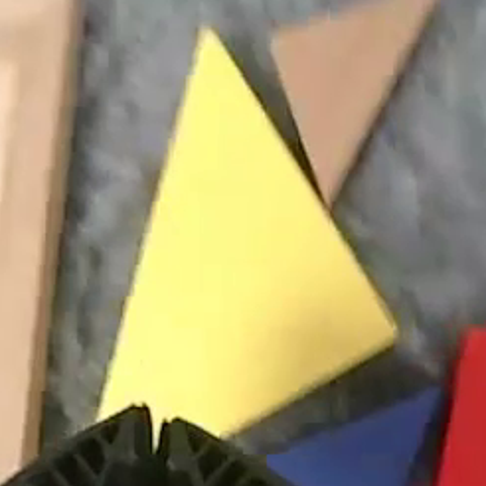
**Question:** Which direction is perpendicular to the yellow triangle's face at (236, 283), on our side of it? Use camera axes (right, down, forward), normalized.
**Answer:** [-0.13, -0.16, -0.98]

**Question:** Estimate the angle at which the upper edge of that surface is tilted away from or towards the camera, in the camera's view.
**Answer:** 7 degrees away

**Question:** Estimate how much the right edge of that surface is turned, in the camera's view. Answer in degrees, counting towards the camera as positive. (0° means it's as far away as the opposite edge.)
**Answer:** 8

